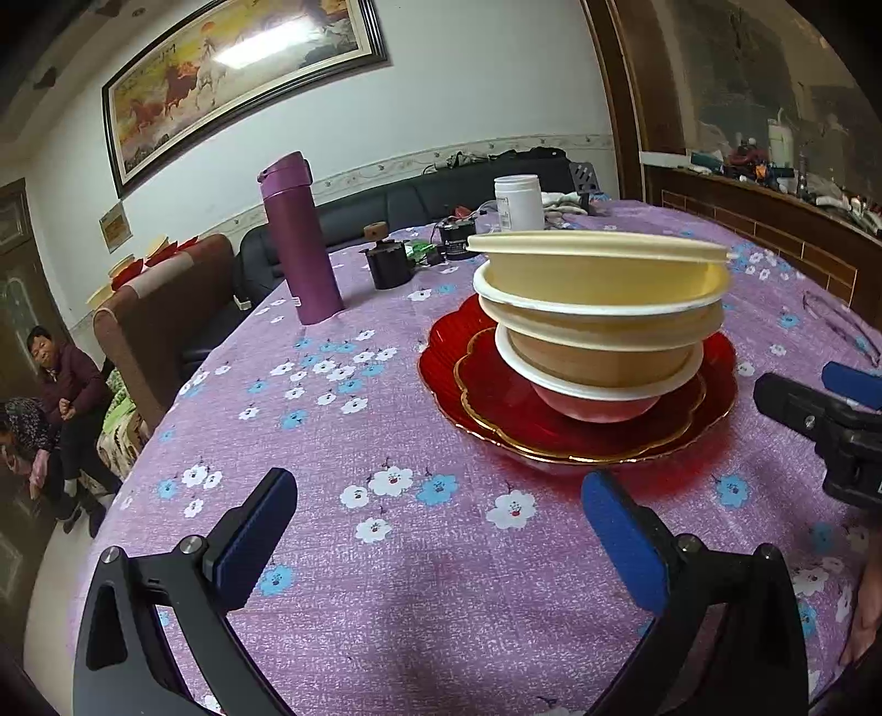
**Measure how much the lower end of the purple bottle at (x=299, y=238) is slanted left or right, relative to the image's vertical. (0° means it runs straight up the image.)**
15 degrees right

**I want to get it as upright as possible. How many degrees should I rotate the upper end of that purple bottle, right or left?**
turn it 3 degrees left

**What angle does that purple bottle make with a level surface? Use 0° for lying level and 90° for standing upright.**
83 degrees

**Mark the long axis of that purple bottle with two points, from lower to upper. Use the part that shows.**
(x=323, y=320) and (x=280, y=156)

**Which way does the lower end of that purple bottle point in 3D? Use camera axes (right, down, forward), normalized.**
(0.19, 0.89, 0.42)

